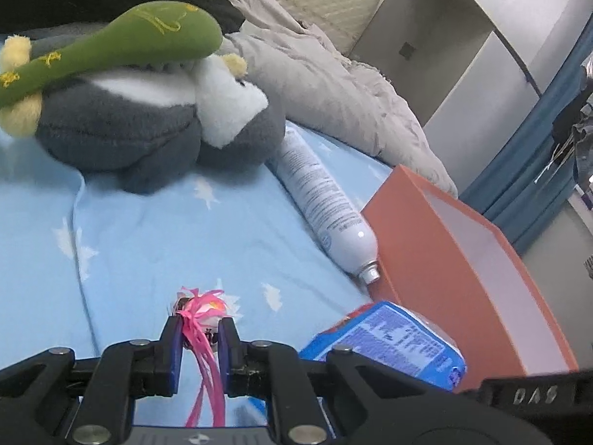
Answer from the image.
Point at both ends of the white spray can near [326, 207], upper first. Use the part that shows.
[274, 134] and [374, 281]

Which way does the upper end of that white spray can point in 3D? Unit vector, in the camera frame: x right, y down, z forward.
[-0.47, -0.76, 0.44]

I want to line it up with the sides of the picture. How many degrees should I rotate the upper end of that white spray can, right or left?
Turn it right by 34 degrees

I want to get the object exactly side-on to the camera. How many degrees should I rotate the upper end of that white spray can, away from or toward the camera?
Turn it toward the camera by 27 degrees

